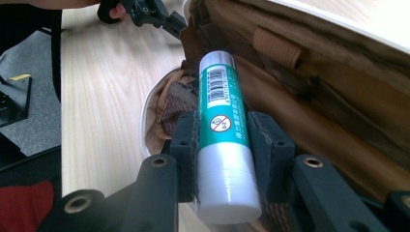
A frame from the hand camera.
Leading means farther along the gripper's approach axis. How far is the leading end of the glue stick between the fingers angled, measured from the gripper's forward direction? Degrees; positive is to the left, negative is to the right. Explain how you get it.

Ends: upper (214, 51); lower (232, 223)
Axis, lower to upper (right, down, forward): [-0.03, -0.77, 0.64]
Fingers: [-0.01, -0.31, 0.95]
Result: 2

